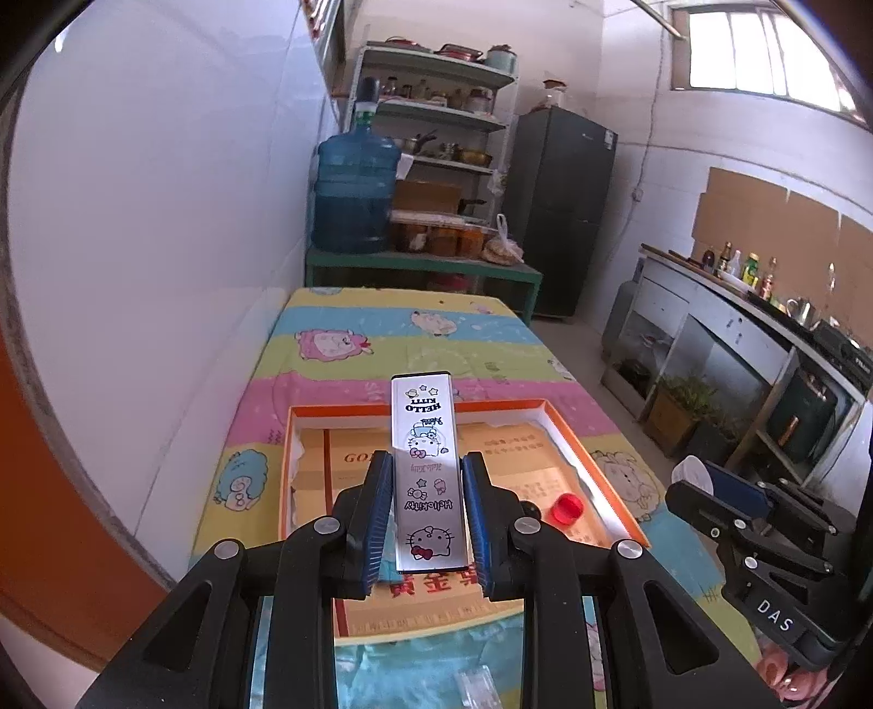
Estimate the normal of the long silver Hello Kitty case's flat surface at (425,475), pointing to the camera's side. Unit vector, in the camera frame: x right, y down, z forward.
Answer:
x=-0.02, y=-0.53, z=-0.85
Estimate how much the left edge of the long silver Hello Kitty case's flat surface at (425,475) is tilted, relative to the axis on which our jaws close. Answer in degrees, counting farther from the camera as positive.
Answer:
3
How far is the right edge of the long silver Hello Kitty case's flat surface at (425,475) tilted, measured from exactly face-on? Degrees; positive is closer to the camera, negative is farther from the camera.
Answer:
3
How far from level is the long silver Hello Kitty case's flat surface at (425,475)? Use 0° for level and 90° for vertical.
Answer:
31°.
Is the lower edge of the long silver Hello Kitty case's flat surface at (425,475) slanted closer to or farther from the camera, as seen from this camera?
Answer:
Closer.
